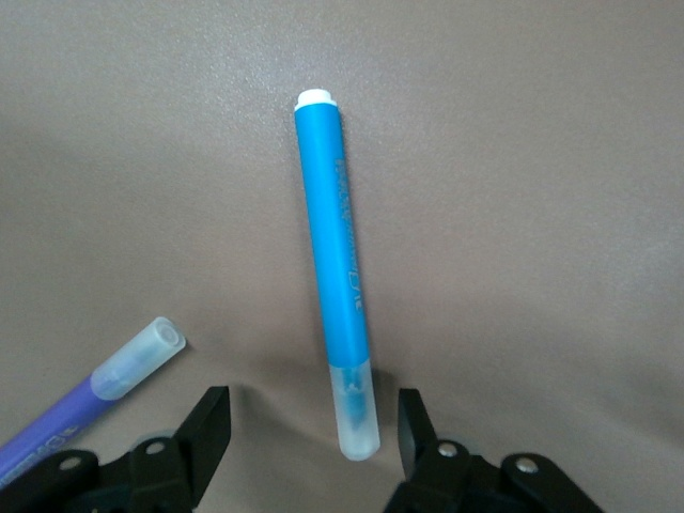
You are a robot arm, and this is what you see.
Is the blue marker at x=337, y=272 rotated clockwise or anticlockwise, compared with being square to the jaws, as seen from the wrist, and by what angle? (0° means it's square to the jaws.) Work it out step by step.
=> Ends: upper x=312, y=89; lower x=362, y=459
Axis, lower to upper (right, down, forward): x=-0.13, y=-0.99, z=-0.07
Fingers: x=0.00, y=-0.11, z=0.99
Result: Anticlockwise by 7°.
